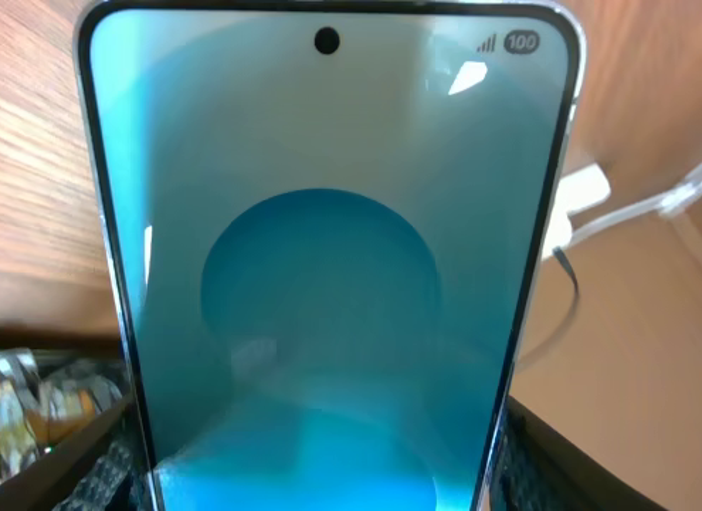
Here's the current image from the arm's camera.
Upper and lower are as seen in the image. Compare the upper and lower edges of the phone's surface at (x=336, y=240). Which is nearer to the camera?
Upper.
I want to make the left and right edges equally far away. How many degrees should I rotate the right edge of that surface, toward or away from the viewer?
Turn it 1 deg toward the viewer.
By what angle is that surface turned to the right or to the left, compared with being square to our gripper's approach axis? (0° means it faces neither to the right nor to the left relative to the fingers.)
1 deg left.
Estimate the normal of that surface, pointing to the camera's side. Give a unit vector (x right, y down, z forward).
x=0.04, y=0.35, z=-0.94
